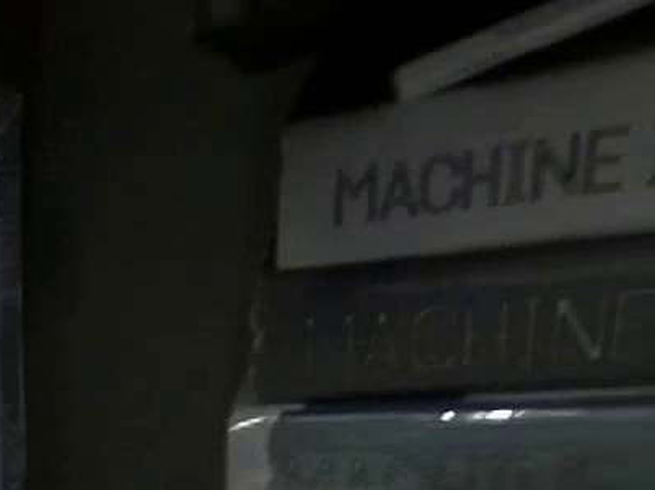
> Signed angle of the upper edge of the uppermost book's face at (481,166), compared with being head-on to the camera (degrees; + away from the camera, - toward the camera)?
-5
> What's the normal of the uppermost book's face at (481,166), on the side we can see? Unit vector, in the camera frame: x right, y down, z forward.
[-0.05, 0.13, -0.99]
